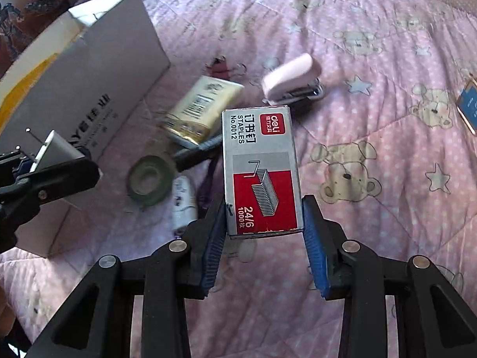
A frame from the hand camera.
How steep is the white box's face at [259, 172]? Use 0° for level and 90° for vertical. 11 deg
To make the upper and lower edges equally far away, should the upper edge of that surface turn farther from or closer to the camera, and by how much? turn it closer to the camera by 17 deg
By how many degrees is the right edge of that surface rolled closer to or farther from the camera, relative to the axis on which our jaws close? 0 deg
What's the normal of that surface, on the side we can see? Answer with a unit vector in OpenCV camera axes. (-0.09, -0.27, -0.96)
